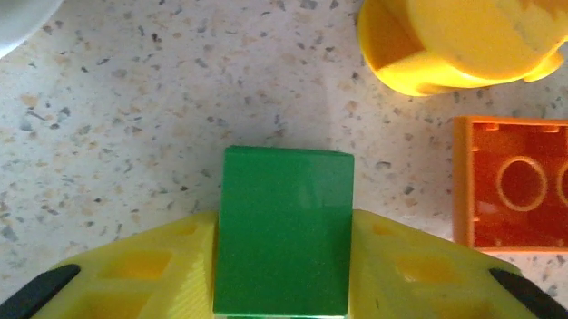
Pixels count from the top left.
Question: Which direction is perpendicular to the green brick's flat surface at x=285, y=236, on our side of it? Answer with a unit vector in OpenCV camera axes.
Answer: x=0.09, y=0.05, z=-0.99

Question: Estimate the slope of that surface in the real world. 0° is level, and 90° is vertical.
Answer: 4 deg.

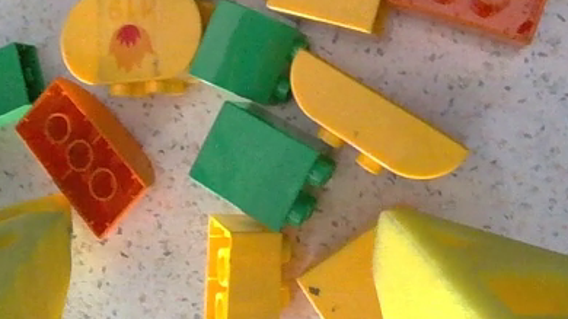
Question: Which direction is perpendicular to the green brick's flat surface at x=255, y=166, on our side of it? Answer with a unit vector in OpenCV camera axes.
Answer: x=-0.24, y=0.07, z=-0.97

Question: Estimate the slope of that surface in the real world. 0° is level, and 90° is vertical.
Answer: 1 deg.

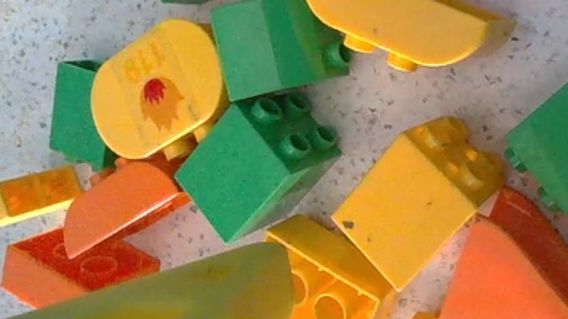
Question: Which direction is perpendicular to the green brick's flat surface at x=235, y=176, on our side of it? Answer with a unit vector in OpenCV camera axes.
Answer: x=-0.59, y=0.20, z=-0.79

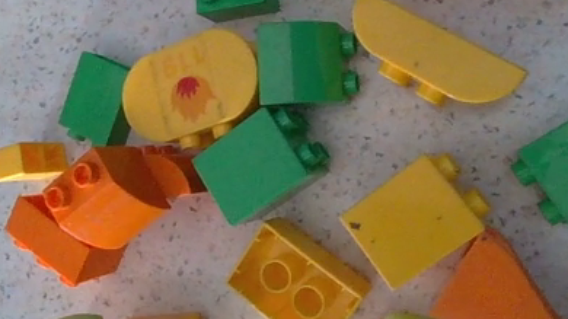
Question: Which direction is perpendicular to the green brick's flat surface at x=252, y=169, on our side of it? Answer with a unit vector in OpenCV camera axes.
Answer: x=-0.31, y=0.02, z=-0.95

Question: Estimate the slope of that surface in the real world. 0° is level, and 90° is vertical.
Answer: 1 deg.

